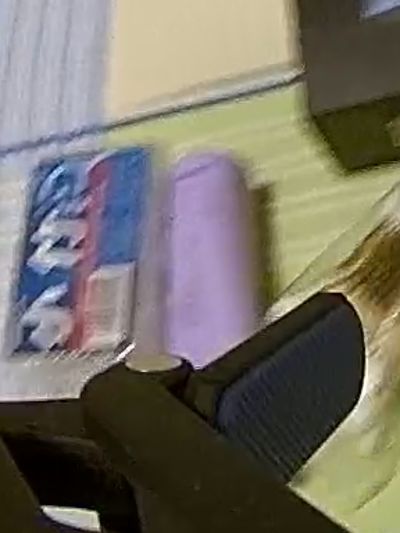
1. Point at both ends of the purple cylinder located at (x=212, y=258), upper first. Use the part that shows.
(x=213, y=151) and (x=215, y=366)
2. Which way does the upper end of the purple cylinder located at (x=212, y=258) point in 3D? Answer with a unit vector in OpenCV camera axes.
(0.01, -0.92, 0.40)
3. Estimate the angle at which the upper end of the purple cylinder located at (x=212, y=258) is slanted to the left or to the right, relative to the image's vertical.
1° left
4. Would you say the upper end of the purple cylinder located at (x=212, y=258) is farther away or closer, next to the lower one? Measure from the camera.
Farther away
